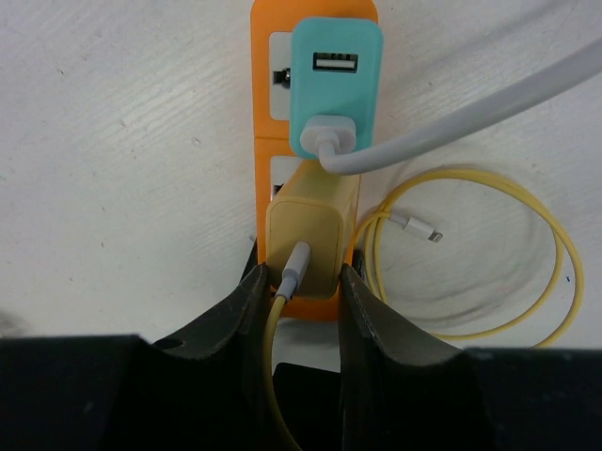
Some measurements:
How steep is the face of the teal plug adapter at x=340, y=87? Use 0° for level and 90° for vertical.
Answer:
4°
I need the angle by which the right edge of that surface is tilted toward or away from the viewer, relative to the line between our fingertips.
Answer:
6° toward
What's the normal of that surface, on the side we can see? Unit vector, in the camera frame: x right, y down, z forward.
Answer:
[-0.13, 0.41, -0.90]
